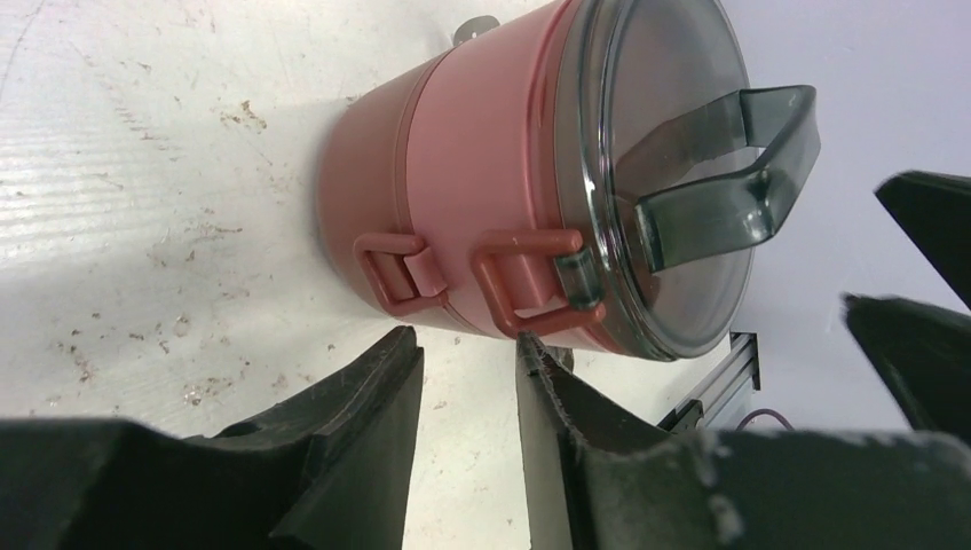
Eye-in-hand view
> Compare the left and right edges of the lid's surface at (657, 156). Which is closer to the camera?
Left
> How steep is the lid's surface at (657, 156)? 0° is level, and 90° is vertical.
1 degree
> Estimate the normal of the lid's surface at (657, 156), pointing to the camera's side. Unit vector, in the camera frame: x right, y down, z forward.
x=0.69, y=-0.01, z=-0.72
